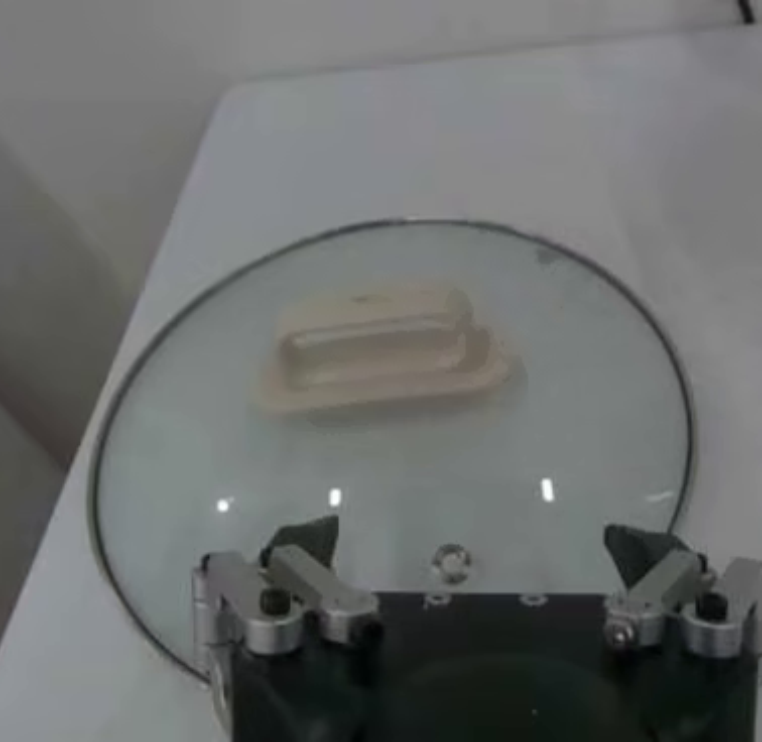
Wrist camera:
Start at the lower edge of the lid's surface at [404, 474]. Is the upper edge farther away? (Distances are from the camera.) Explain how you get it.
Normal (right, down, forward): x=-0.15, y=-0.62, z=-0.77
Result: Yes.
